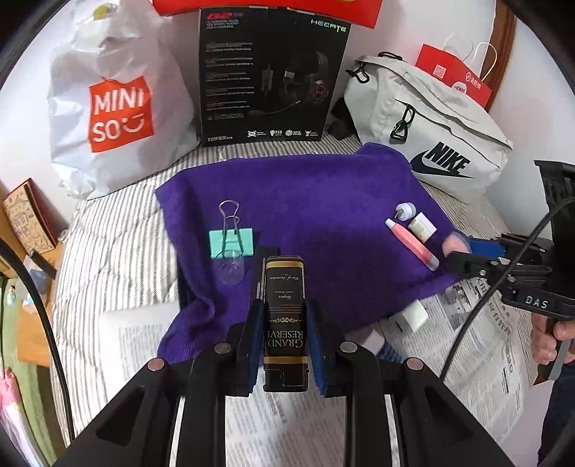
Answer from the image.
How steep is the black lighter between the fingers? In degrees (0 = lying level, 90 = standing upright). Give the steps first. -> Ends: lower (285,392); upper (286,256)
Axis, upper to lower (right, down, forward): x=0.00, y=0.83, z=-0.56
Up: x=0.14, y=-0.58, z=-0.80
Result: 2 degrees
